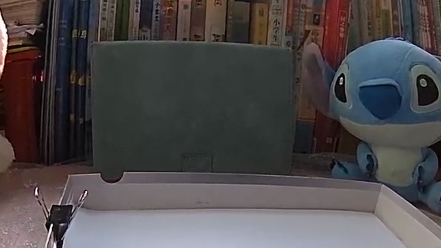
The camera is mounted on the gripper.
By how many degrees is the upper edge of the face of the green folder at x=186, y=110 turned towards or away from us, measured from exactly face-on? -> 3° away.
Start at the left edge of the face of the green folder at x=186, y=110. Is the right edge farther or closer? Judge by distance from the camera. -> Farther.
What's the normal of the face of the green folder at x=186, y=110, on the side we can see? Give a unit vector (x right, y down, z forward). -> x=0.25, y=-0.03, z=-0.97
